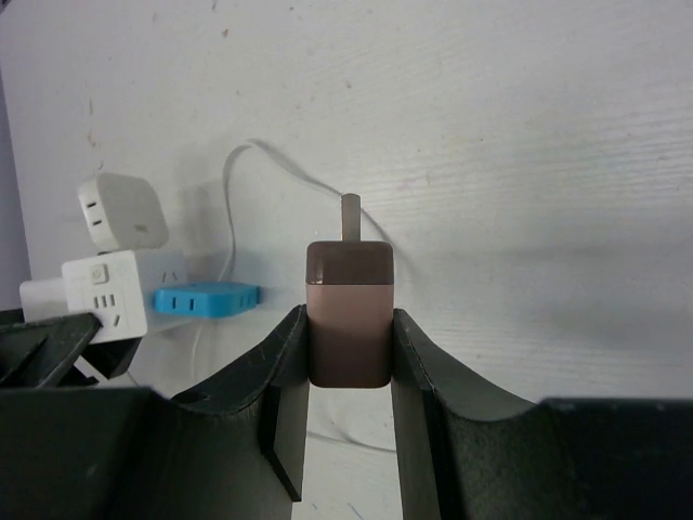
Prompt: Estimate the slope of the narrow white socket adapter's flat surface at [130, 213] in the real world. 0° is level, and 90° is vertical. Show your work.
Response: Normal (right, down, forward): (0.91, -0.29, -0.30)
Up: (-0.63, 0.10, -0.77)
Result: 68°.

